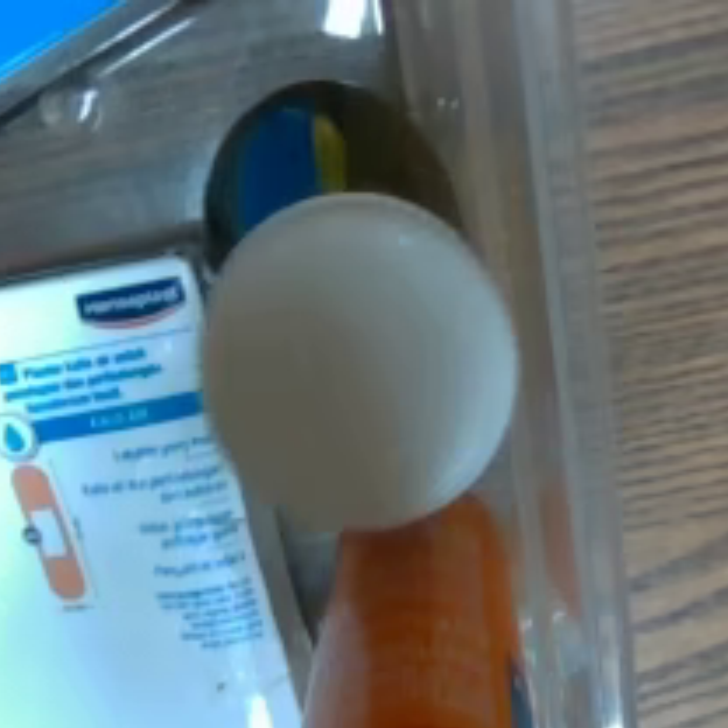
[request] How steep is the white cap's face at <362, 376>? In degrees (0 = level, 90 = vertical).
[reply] 3°
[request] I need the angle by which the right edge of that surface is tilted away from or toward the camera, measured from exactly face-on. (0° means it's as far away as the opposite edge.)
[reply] 1° toward the camera
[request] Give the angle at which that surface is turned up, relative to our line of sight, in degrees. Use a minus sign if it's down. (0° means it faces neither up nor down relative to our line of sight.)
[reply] -9
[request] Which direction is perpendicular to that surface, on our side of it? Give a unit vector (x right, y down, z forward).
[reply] [-0.02, 0.15, -0.99]
